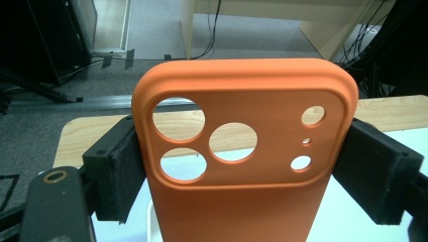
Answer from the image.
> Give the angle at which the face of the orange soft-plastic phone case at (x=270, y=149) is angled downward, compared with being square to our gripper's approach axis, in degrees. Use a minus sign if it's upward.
12
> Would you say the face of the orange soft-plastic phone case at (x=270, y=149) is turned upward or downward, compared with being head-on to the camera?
Downward.
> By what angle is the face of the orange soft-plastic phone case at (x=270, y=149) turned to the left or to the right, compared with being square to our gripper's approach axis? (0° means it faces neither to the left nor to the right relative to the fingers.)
To the right by 1°.
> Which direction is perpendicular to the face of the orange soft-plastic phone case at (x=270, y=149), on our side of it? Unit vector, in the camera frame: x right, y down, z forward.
(0.02, 0.49, -0.87)
